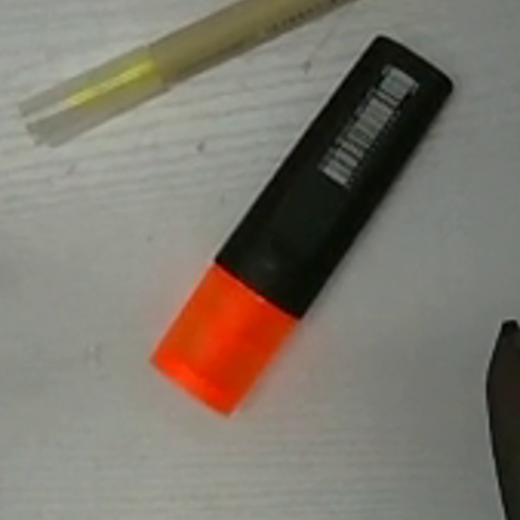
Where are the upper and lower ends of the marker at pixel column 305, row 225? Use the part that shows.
column 417, row 55 and column 193, row 394

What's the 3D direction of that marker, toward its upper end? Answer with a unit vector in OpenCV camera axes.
x=0.55, y=-0.83, z=-0.09

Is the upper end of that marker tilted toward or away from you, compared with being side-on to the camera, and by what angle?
3° toward me

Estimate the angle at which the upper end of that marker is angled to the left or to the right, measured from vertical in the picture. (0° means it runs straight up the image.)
33° to the right

